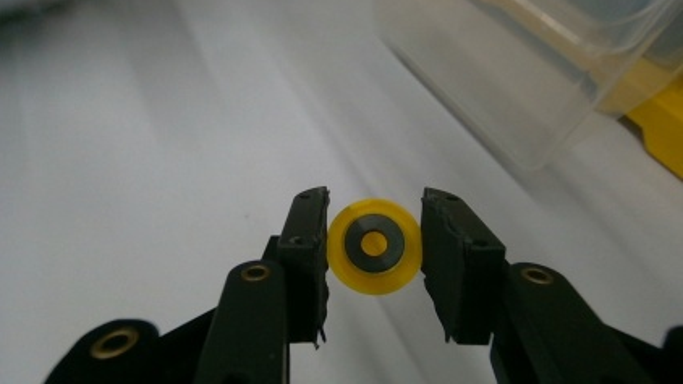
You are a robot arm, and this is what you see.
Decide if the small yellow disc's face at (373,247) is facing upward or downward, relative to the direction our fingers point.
Up.
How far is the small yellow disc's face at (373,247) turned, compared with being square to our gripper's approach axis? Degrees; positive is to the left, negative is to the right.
3
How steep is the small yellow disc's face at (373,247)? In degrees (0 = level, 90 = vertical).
15°.
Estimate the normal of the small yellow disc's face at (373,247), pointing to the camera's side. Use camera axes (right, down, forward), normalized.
(-0.03, -0.18, -0.98)
